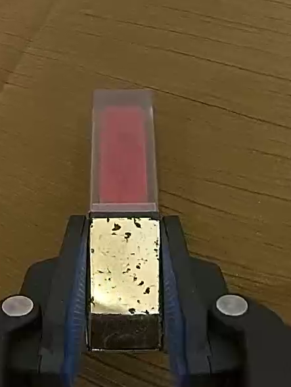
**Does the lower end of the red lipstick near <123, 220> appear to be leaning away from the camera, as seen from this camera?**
No.

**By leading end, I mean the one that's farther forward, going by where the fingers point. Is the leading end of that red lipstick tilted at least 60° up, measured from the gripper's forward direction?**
No.

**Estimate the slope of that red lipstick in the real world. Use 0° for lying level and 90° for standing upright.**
4°.

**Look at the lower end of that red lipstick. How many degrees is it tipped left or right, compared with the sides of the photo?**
1° left.

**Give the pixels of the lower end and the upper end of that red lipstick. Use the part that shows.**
<121, 350> and <124, 90>

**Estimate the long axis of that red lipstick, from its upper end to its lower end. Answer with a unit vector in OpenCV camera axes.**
(0.01, 0.90, -0.43)

